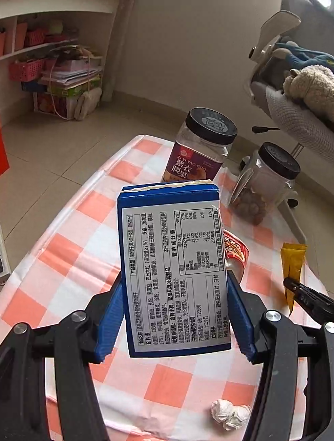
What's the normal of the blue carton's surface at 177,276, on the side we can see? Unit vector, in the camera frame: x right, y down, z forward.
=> [-0.04, -0.15, -0.99]
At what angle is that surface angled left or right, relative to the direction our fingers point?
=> 0°
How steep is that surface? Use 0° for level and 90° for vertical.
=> 33°
